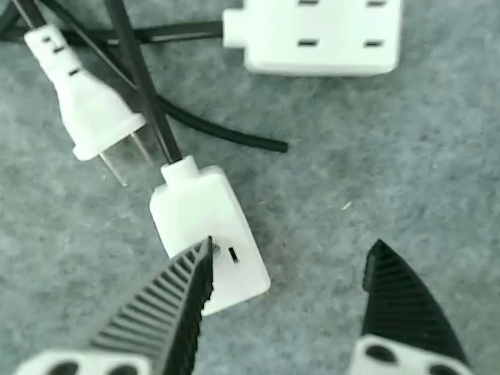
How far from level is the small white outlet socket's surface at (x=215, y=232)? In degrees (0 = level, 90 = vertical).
3 degrees

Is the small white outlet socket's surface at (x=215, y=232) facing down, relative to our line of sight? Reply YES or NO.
YES

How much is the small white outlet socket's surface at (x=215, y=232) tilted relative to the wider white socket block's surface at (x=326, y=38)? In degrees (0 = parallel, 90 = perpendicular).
2 degrees

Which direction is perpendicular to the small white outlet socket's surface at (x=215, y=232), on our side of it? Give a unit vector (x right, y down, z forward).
x=0.11, y=0.20, z=-0.98

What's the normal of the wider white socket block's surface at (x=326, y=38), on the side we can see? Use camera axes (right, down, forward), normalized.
x=0.08, y=0.23, z=-0.97

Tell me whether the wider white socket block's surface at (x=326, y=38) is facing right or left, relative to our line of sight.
right

